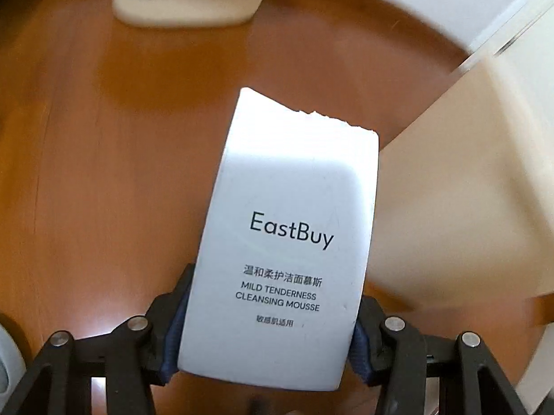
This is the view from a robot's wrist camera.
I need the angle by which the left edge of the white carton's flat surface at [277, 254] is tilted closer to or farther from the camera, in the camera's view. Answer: 8 deg closer to the camera
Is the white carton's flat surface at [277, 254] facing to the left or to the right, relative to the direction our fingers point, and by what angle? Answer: 4 deg to the right
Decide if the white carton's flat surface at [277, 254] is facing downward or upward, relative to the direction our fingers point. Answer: upward
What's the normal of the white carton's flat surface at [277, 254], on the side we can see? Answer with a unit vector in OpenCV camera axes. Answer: x=0.13, y=-0.22, z=-0.97
